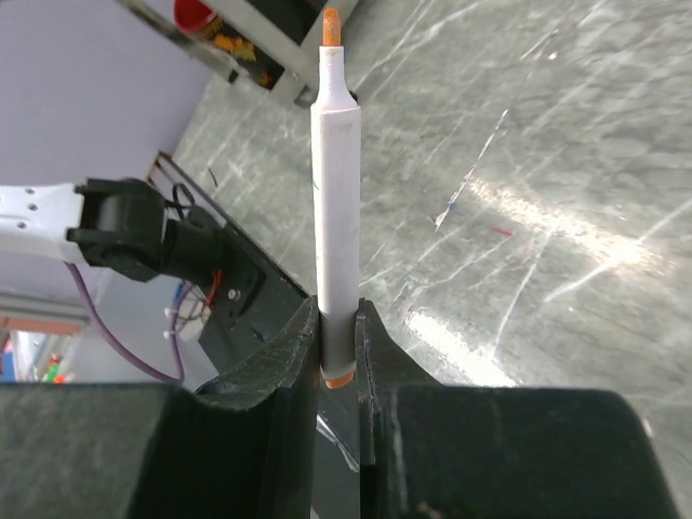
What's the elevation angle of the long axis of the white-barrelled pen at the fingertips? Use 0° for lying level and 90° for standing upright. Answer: 33°.
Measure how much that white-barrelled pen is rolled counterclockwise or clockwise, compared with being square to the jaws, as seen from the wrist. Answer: 0°.
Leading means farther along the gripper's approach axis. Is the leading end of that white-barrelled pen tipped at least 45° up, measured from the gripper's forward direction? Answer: Yes.
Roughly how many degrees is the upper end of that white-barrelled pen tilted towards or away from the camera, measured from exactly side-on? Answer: Towards by 23°.
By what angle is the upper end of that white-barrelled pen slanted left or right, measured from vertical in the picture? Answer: Left by 1°.
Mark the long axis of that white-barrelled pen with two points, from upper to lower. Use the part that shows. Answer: (332,8) and (340,387)
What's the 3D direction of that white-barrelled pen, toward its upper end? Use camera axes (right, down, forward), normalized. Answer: [-0.01, -0.90, -0.44]
